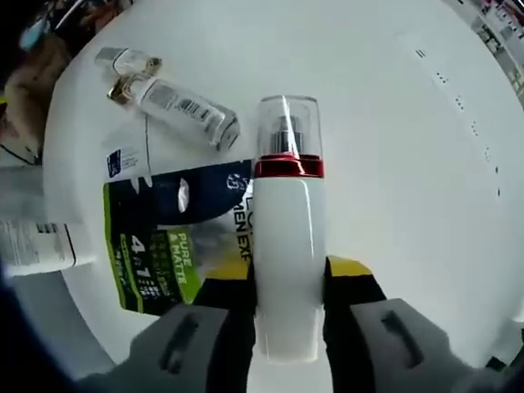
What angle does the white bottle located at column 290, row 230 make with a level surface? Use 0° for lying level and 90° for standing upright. 3 deg
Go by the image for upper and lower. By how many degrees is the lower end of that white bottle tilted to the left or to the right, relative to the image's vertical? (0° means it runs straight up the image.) 0 deg
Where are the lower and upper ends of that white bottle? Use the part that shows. column 290, row 362 and column 290, row 95
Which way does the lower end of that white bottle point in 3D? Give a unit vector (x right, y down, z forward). x=-0.03, y=0.99, z=-0.12
